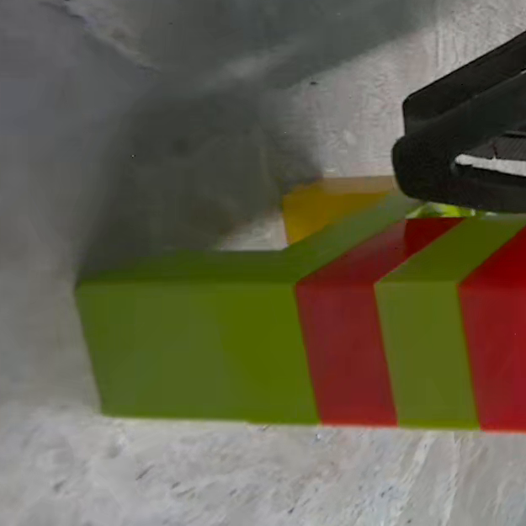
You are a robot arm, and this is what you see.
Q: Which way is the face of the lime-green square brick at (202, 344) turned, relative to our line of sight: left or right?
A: Left.
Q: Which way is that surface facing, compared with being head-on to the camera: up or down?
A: Down.
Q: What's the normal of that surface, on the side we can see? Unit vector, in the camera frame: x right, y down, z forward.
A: [-0.71, 0.41, -0.58]
